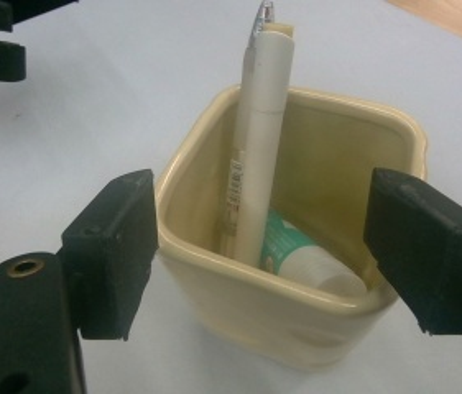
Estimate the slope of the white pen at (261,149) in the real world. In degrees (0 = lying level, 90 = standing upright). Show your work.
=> Ends: upper (277,23); lower (246,264)
Axis, lower to upper (right, down, forward): (0.10, -0.94, -0.33)
Up: (-0.07, -0.54, -0.84)
Result: 52°.
